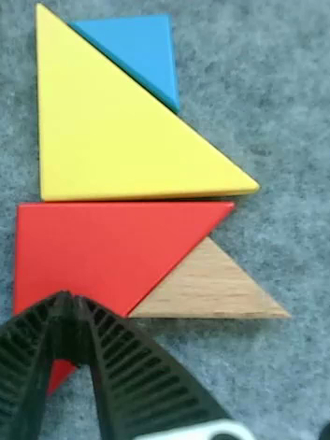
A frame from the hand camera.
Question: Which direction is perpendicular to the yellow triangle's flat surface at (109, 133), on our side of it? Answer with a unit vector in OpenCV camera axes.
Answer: x=0.10, y=-0.17, z=-0.98

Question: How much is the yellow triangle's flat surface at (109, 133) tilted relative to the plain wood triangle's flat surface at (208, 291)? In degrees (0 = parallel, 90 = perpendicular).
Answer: 9°

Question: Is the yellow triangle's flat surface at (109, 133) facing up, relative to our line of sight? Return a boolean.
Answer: True

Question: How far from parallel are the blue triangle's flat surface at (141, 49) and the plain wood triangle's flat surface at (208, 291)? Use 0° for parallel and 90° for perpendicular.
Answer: 11°

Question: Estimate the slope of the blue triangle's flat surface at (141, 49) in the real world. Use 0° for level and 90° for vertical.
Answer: 1°

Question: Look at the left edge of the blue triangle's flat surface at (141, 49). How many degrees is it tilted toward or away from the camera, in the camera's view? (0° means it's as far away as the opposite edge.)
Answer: Toward the camera by 2°

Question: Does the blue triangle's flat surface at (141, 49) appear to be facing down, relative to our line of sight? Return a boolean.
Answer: False

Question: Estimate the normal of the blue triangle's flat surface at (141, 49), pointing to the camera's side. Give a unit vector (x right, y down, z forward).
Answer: x=0.10, y=-0.14, z=-0.99

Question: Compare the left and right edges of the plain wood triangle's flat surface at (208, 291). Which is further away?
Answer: The right edge

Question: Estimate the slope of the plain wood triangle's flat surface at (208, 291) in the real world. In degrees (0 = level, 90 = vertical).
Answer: 10°

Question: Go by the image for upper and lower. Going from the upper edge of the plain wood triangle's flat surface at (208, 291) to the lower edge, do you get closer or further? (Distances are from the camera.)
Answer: Closer

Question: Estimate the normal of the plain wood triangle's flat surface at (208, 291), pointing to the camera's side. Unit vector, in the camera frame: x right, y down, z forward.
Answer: x=0.08, y=-0.32, z=-0.94

